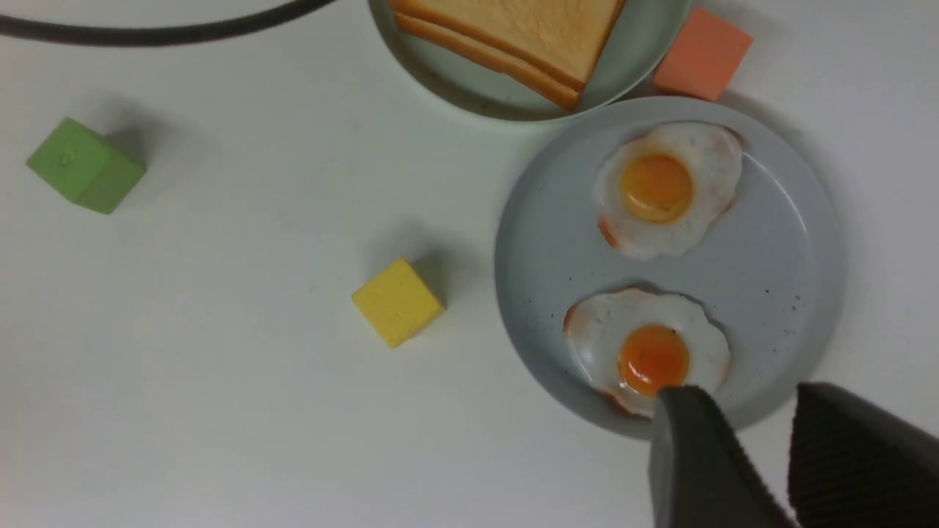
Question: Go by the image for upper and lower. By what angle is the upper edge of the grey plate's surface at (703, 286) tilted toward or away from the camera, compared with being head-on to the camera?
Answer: away by 5°

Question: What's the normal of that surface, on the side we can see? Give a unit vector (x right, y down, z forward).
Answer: x=-0.04, y=-0.12, z=-0.99

